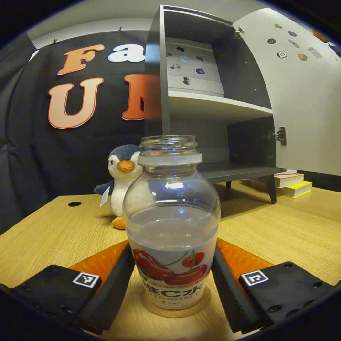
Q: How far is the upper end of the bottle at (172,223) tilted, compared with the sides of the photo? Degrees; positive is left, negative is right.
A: 0
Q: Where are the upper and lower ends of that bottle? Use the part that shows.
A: (171,135) and (172,309)
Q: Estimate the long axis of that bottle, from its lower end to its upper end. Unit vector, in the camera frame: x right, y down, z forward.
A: [-0.01, -0.99, 0.10]
